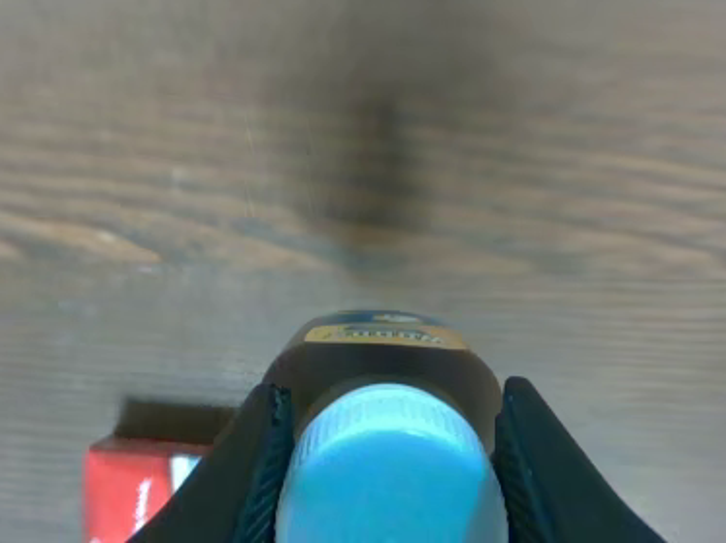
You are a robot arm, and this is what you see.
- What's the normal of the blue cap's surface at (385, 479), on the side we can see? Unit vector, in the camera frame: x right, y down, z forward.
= [0.07, 0.01, -1.00]
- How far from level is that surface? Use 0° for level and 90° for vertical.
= 7°
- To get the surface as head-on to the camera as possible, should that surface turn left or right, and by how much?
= turn it 6° left
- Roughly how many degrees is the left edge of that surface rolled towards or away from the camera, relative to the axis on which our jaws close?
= 5° towards
